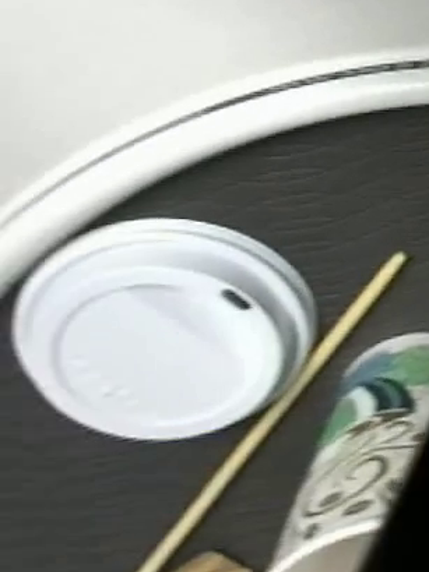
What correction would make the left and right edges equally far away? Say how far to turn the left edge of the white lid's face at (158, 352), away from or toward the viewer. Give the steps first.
Normal (right, down, forward): (-0.19, 0.49, -0.85)
Result: turn it 15° toward the viewer
